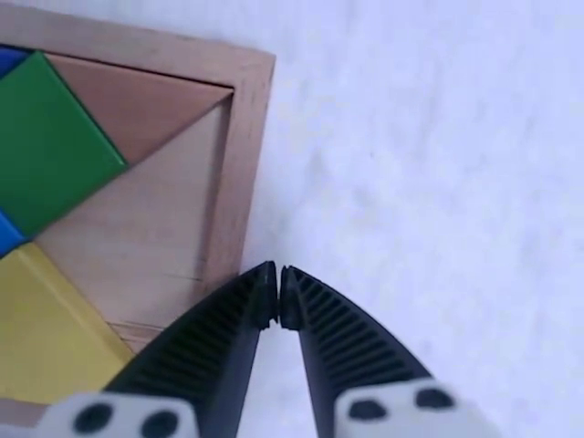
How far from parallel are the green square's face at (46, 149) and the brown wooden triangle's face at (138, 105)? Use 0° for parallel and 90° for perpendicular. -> 2°.
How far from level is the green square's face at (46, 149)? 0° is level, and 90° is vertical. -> 3°.
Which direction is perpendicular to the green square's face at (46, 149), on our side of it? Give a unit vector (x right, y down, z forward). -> x=0.06, y=0.20, z=-0.98
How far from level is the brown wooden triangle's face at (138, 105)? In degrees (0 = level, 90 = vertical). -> 2°.
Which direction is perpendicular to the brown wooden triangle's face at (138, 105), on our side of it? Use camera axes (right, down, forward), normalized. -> x=0.04, y=0.22, z=-0.98
